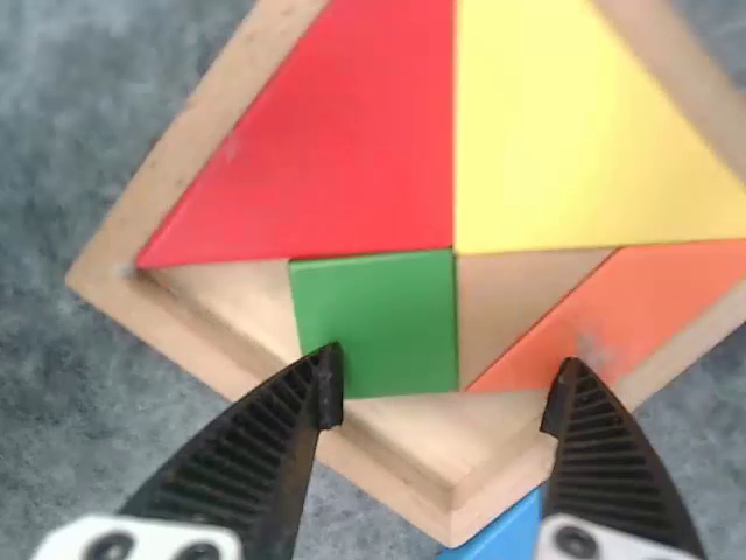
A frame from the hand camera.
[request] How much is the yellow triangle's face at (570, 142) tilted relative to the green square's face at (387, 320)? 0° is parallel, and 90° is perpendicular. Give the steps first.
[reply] Normal (right, down, forward): [-0.01, 0.36, -0.93]
Other normal: [-0.02, 0.40, -0.92]
Result: 2 degrees.
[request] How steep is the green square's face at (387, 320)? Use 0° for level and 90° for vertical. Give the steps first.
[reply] Normal (right, down, forward): [-0.02, 0.40, -0.92]
Up: [0.00, 0.36, -0.93]
Result: 2 degrees.
